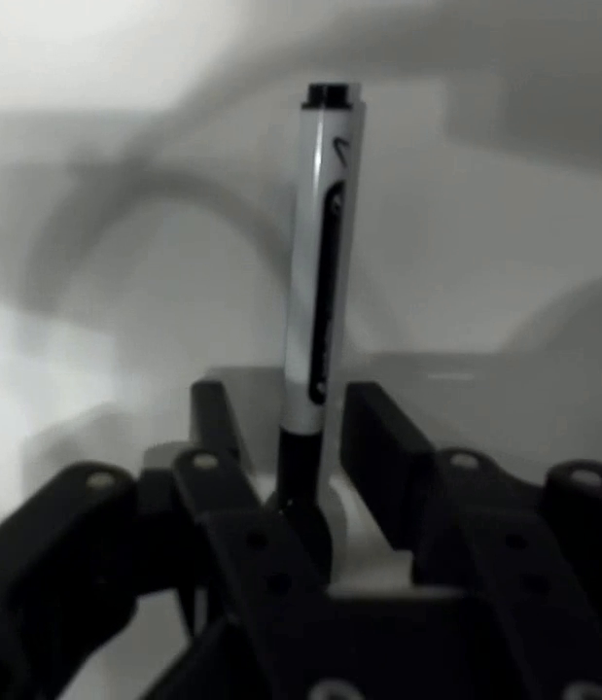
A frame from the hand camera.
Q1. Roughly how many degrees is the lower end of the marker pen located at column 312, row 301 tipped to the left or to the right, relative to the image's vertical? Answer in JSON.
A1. {"direction": "left", "degrees": 5}

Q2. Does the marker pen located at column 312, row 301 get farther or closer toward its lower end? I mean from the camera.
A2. farther

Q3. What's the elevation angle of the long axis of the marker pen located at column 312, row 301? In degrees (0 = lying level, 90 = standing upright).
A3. 1 deg

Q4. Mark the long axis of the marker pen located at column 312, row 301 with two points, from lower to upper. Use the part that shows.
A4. column 295, row 507 and column 331, row 84

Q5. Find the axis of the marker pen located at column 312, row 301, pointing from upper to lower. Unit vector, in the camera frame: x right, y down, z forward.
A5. x=-0.07, y=0.95, z=0.32

